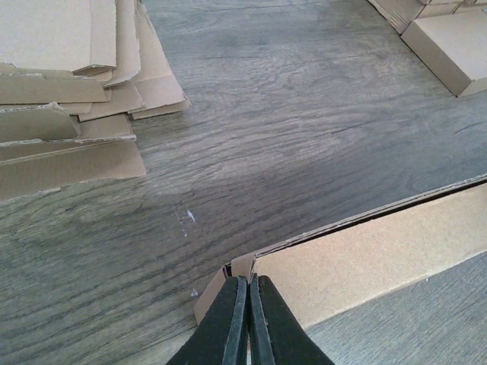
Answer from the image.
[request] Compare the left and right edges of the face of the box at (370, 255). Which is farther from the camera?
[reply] Right.
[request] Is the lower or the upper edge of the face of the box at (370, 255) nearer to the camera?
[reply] Lower.
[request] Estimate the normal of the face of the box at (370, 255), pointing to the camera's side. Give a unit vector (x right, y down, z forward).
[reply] (0.26, -0.47, -0.84)
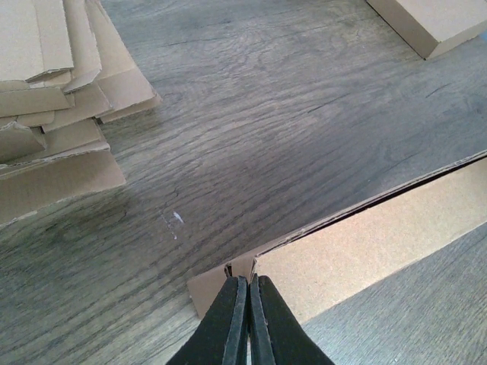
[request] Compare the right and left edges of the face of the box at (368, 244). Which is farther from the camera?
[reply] Right.
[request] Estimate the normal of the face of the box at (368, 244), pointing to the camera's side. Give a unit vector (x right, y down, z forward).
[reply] (0.31, -0.31, -0.90)
